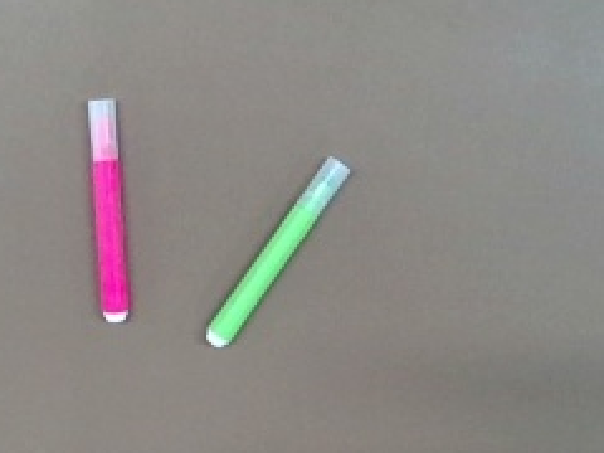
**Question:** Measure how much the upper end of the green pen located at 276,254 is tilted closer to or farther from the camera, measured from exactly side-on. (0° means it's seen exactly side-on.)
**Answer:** closer by 4°

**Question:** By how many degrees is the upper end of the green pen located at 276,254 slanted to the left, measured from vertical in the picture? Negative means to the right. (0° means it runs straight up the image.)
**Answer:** -36

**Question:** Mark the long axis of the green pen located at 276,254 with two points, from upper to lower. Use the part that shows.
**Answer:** 342,162 and 211,344

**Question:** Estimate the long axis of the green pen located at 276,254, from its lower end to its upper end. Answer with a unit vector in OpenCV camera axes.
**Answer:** x=0.58, y=-0.81, z=-0.03

